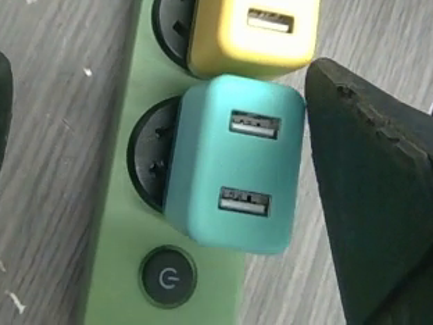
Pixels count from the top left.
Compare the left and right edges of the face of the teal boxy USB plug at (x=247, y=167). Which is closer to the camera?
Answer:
left
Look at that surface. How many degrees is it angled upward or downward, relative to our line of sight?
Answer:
down by 1 degree
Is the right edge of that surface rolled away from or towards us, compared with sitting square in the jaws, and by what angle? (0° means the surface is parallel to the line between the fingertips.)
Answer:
away by 7 degrees
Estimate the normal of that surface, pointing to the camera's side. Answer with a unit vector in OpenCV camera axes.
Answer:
x=0.20, y=0.01, z=-0.98
